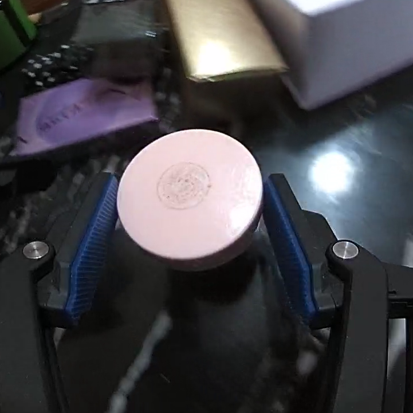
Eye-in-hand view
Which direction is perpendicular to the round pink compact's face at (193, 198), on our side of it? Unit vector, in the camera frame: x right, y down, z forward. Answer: x=-0.12, y=-0.41, z=-0.90
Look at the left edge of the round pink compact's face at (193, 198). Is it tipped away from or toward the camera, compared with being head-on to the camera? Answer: away
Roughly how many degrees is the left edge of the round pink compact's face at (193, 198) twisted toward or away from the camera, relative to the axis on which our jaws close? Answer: away by 9 deg
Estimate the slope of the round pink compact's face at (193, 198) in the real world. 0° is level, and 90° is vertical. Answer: 4 deg
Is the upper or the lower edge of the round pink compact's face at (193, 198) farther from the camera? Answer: upper
